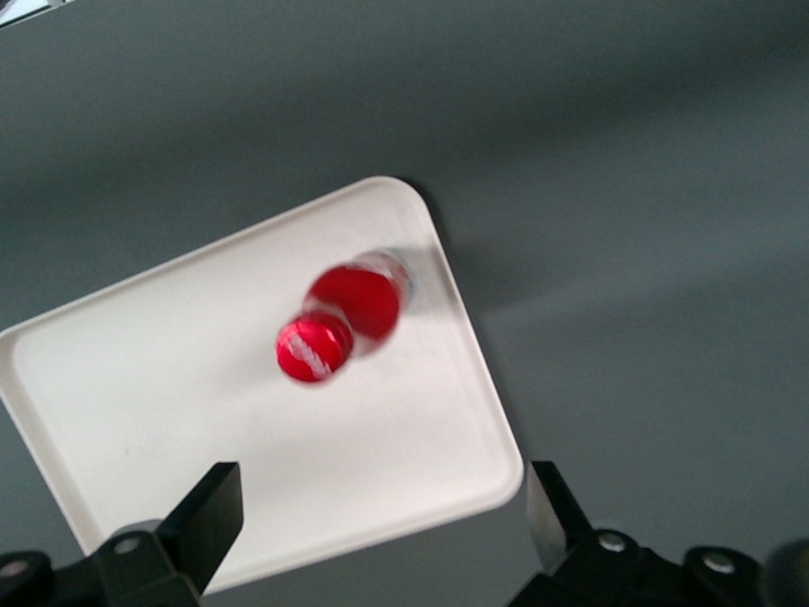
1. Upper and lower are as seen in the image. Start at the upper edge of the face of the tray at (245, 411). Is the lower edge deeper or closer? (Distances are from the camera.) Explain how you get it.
Normal (right, down, forward): x=-0.07, y=0.18, z=-0.98
Result: deeper
